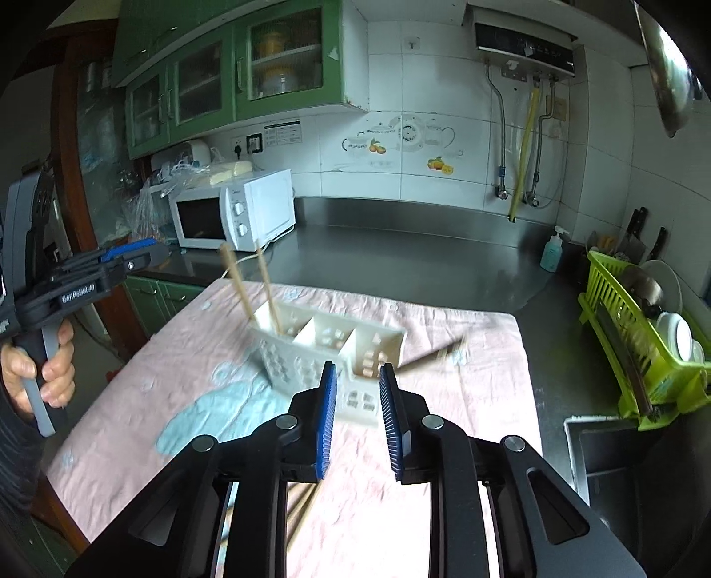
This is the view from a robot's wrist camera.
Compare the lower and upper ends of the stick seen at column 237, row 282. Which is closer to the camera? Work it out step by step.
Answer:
Ends: upper column 223, row 243; lower column 253, row 321
Axis, lower to upper (right, down, forward): x=-0.13, y=-0.85, z=-0.52
Result: The upper end
